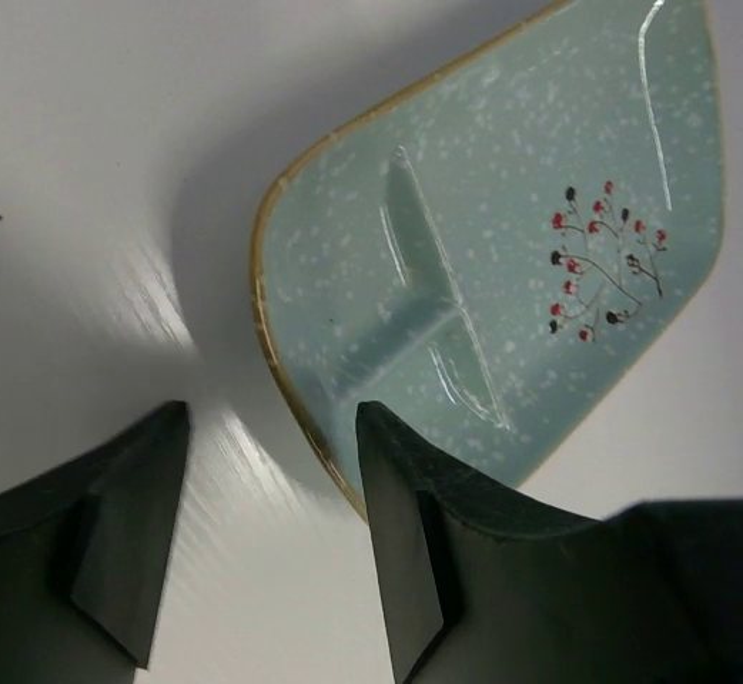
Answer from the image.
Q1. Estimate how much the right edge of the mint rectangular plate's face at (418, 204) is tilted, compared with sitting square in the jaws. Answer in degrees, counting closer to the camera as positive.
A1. -33

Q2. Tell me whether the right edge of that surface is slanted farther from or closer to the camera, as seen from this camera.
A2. farther

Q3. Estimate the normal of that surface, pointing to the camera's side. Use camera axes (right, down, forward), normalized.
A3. x=0.65, y=0.23, z=-0.73

